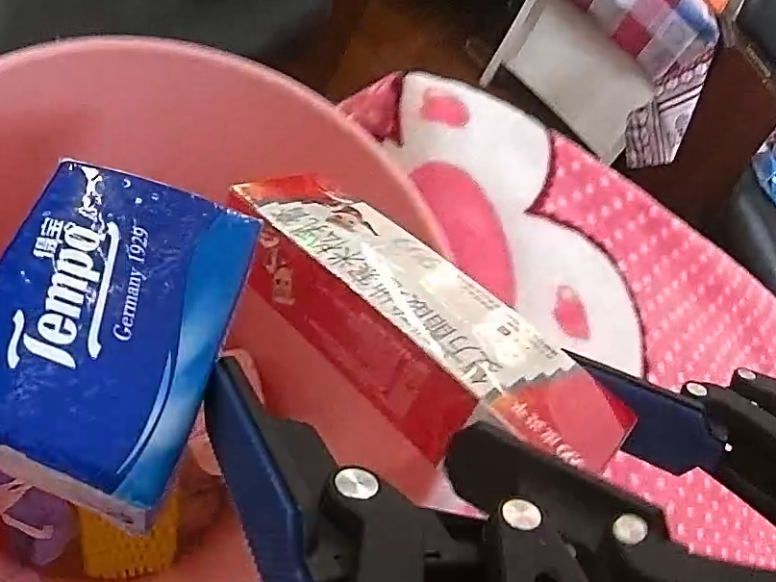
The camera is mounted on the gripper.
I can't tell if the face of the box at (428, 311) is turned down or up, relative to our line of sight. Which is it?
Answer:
Up
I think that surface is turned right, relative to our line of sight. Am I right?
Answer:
Yes
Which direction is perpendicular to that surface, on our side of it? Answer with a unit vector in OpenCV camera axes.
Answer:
(0.30, -0.80, -0.52)
